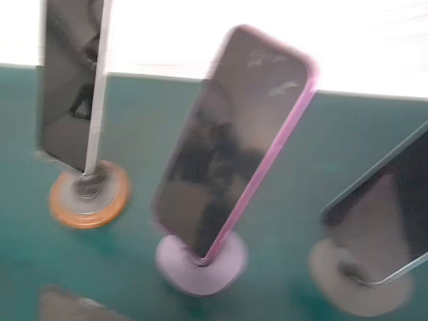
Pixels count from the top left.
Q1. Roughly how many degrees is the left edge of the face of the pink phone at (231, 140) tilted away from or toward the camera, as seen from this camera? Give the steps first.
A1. Normal (right, down, forward): x=-0.50, y=-0.04, z=-0.87
Result: away by 27 degrees

